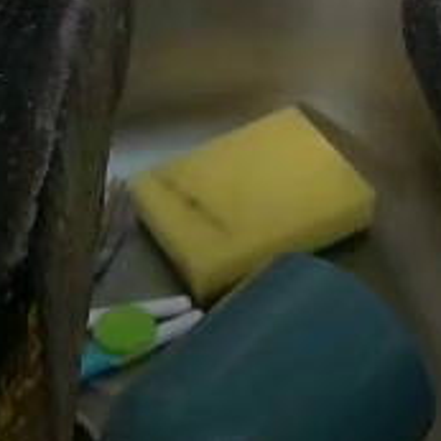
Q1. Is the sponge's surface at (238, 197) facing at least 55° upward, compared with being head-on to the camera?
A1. no

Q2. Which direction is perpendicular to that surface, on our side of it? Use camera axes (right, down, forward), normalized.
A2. (-0.03, -0.68, -0.73)

